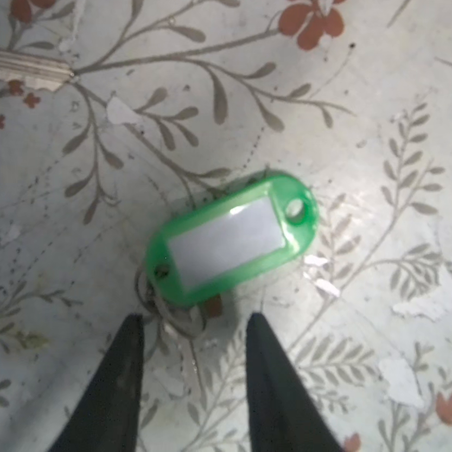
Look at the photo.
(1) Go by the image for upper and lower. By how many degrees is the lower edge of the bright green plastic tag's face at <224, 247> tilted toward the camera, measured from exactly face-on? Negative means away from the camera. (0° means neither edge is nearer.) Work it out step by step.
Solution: Normal (right, down, forward): (0.11, 0.32, -0.94)
Result: -22
